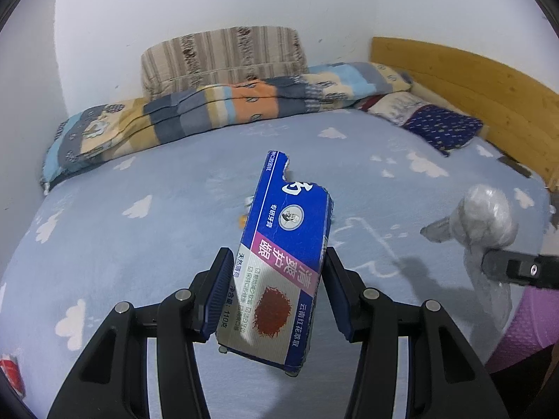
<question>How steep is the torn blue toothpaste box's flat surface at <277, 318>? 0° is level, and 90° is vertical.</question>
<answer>20°</answer>
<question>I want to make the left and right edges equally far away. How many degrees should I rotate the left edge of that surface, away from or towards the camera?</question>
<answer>turn it towards the camera by 6°</answer>
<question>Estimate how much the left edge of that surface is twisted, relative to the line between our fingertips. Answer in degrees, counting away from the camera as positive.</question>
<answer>7</answer>
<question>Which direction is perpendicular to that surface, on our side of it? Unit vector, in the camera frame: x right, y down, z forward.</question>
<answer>(-0.09, -0.48, -0.87)</answer>
